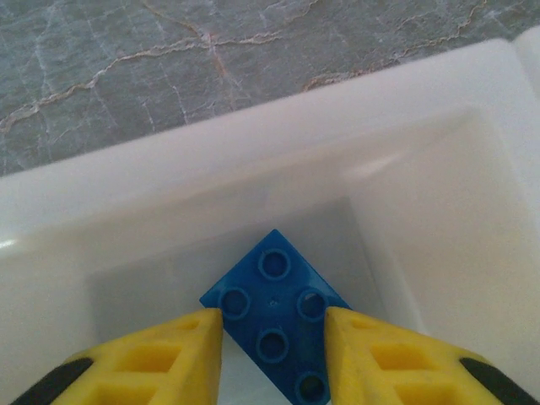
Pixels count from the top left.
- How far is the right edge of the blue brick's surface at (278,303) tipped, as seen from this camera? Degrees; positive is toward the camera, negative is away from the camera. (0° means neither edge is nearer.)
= -4
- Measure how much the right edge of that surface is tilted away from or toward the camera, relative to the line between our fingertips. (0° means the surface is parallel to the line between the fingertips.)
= 3° away from the camera
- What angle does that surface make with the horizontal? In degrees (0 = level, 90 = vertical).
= 6°
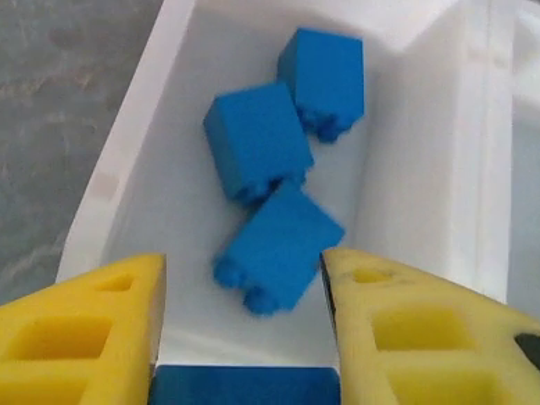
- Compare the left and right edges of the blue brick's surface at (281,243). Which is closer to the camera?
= The left edge
